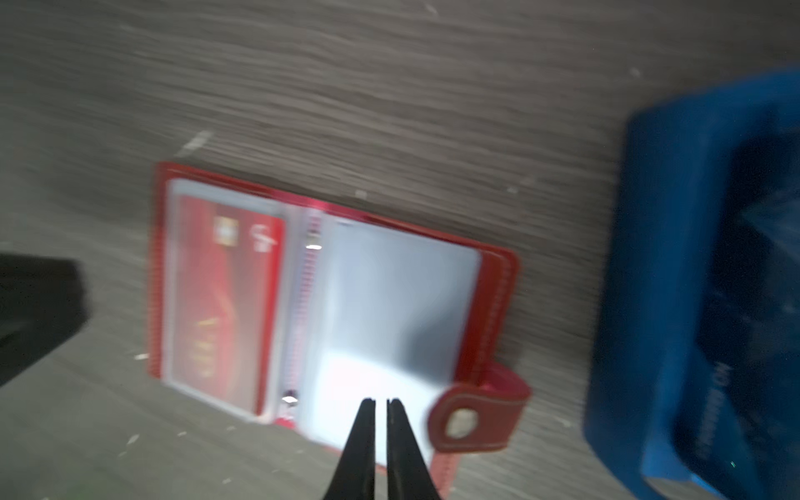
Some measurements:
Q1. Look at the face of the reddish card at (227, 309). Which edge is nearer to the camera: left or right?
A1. right

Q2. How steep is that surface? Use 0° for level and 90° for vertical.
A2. 3 degrees

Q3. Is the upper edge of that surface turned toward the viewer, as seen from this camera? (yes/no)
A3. yes

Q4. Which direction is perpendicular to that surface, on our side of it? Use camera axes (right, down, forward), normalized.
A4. [-0.18, 0.11, -0.98]

